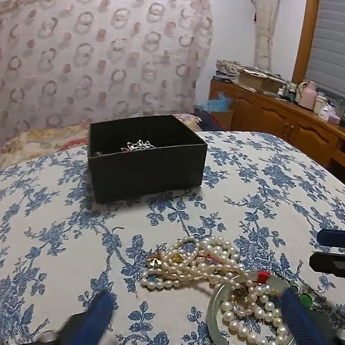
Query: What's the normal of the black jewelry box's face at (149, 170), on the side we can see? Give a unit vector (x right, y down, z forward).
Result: x=0.32, y=0.51, z=-0.80
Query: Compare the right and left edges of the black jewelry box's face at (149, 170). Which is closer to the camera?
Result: the left edge
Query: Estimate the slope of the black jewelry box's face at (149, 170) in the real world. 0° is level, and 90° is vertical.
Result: 89°
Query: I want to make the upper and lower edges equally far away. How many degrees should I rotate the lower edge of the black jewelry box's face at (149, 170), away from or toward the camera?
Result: turn it 30° toward the camera
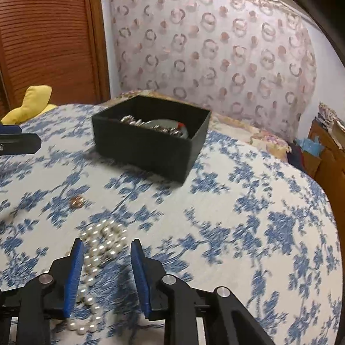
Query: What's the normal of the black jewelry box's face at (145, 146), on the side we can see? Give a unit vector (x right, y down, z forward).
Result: x=-0.37, y=0.54, z=-0.76
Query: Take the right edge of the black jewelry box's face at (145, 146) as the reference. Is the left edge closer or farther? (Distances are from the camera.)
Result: farther
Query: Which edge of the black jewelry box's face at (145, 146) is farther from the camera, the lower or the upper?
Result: the lower edge
